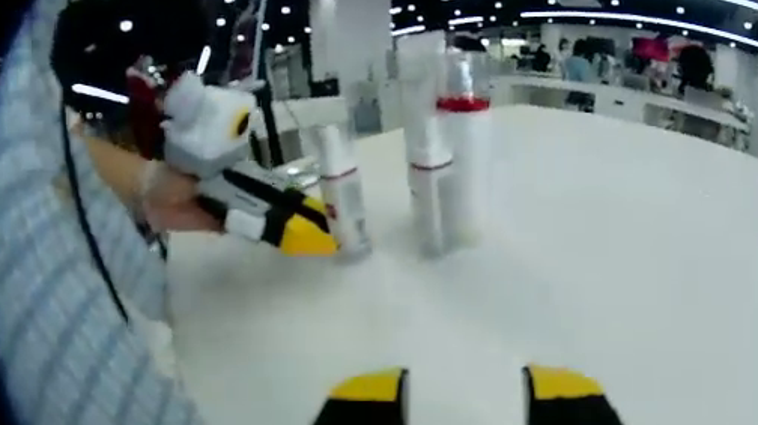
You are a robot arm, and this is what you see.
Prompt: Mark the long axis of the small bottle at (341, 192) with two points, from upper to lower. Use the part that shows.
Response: (330, 124) and (355, 259)

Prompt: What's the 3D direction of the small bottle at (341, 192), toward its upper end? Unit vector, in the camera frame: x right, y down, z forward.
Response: [-0.15, -0.91, -0.40]

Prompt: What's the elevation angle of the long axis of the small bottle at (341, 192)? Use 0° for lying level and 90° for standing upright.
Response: 88 degrees.

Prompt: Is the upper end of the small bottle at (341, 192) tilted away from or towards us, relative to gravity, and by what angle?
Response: 1 degree away from us.

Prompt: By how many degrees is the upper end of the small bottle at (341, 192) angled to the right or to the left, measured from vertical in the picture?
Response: 10 degrees to the left.

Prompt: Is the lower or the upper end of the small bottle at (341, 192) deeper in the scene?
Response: The lower end.

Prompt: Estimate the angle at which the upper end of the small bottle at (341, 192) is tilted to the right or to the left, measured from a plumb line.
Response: 1 degree to the right.

